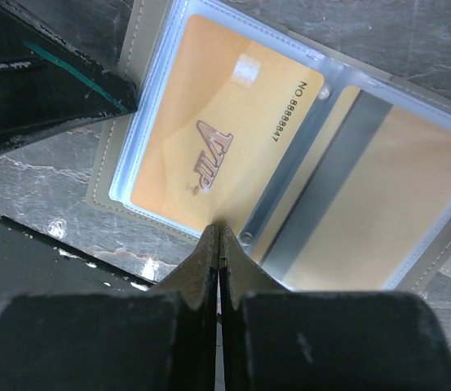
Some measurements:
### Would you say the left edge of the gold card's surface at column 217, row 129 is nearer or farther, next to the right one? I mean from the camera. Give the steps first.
Normal (right, down, forward): [-0.17, 0.37, -0.91]
Result: farther

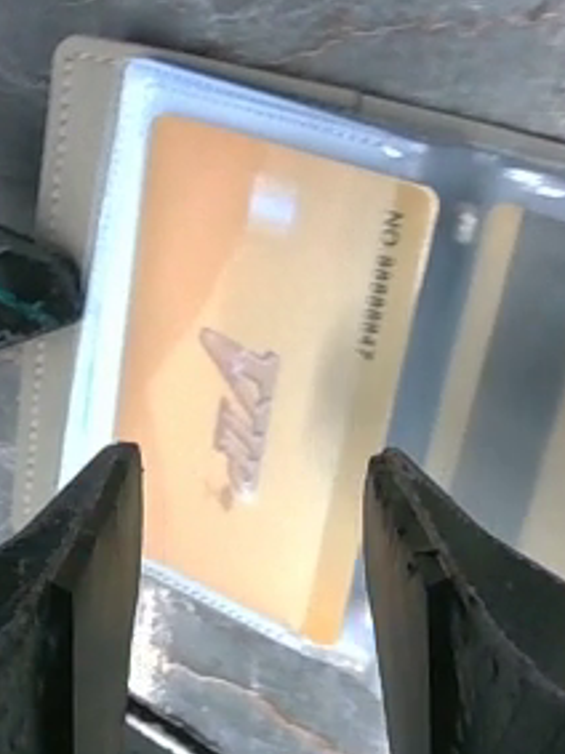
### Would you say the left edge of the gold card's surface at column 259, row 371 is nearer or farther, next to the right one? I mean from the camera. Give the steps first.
Normal (right, down, forward): [-0.45, 0.25, -0.86]
Result: farther

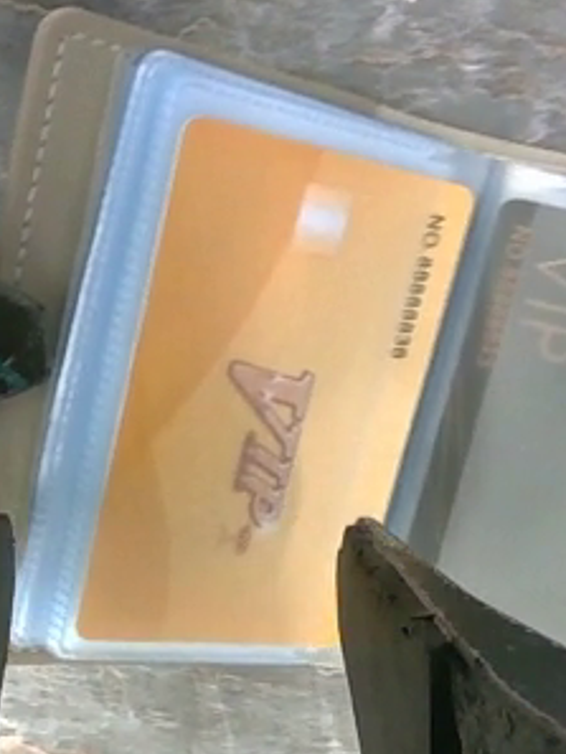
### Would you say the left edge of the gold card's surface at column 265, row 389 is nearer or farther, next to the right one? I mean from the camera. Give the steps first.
Normal (right, down, forward): [0.44, 0.26, -0.86]
Result: nearer

